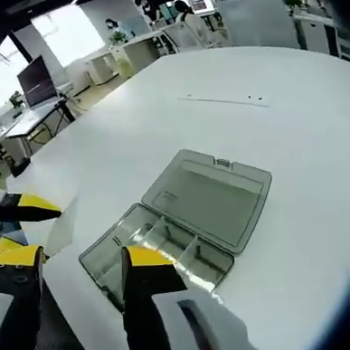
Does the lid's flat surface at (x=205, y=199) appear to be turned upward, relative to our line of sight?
Yes
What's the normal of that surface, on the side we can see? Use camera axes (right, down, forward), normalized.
(-0.22, -0.69, -0.69)
